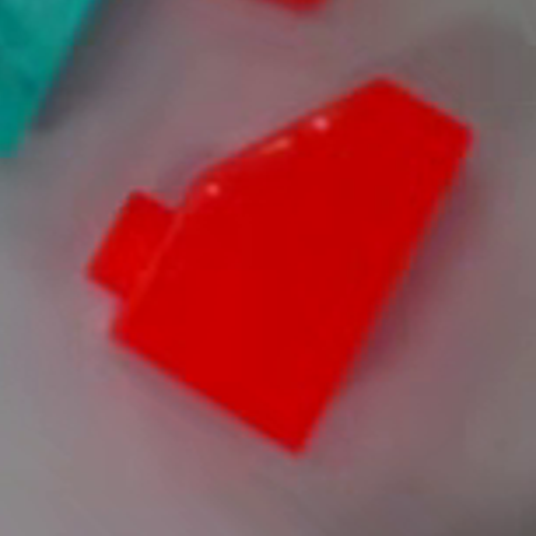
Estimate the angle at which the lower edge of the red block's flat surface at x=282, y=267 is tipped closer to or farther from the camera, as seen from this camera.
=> 1 degree closer
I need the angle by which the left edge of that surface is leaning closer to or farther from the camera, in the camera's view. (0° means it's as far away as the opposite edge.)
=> 4 degrees closer
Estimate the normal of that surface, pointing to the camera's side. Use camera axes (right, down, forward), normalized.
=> x=0.06, y=-0.01, z=-1.00
